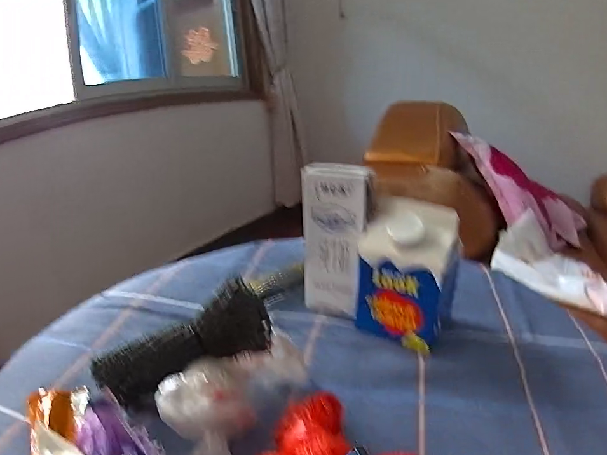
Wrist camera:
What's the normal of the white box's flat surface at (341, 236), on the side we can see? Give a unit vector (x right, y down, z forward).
[-0.40, 0.25, -0.88]
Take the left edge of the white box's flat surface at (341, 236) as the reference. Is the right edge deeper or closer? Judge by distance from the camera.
Closer.
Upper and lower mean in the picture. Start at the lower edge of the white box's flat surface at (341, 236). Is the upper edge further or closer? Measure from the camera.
Closer.
